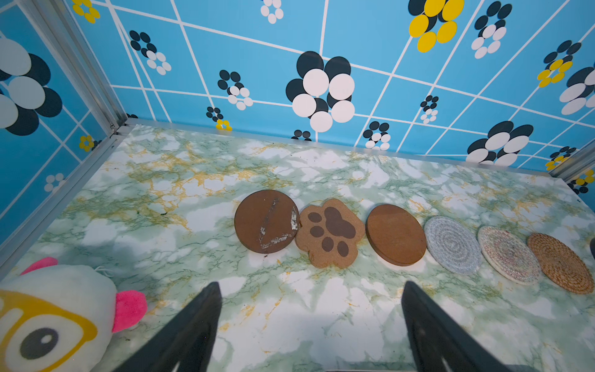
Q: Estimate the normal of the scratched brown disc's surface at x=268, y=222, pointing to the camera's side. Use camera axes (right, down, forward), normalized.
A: [0.07, -0.61, -0.79]
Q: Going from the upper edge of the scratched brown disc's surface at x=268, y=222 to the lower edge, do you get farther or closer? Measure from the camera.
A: closer
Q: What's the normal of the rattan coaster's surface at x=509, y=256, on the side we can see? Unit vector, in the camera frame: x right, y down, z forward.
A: [0.08, -0.63, -0.78]
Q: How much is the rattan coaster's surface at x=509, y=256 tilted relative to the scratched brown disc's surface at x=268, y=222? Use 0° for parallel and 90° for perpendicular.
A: 1°
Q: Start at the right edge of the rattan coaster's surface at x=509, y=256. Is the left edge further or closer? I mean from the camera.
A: closer
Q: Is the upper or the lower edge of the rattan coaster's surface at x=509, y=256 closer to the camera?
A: lower
